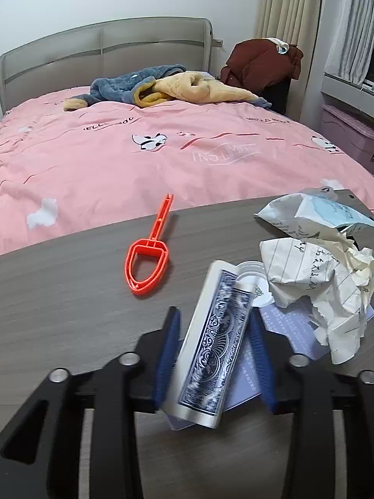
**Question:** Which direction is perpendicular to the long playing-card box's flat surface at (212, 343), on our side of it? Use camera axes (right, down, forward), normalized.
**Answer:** [0.21, -0.59, -0.78]

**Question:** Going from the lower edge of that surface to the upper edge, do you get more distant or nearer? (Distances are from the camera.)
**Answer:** More distant

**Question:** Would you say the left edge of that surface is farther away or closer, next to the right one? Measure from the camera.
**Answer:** Closer

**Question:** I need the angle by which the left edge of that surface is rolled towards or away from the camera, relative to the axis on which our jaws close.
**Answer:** Towards by 16°

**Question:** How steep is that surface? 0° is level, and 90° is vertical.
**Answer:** 12°

